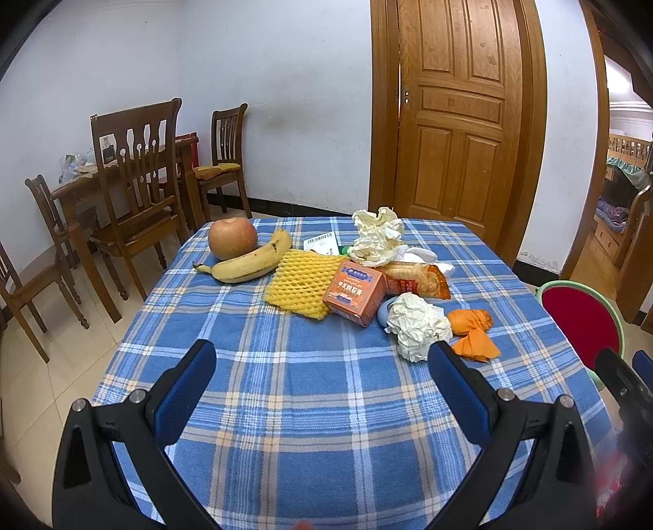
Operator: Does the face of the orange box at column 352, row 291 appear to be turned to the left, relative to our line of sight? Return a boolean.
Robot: True
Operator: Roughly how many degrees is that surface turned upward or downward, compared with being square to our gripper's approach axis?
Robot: 42° up
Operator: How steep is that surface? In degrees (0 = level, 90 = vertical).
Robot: 33°
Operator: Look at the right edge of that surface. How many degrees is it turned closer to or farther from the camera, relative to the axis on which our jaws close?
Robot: 17° closer
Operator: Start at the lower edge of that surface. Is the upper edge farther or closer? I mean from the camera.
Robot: Farther
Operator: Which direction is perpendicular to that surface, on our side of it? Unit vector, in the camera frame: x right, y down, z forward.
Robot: (-0.28, -0.44, -0.85)
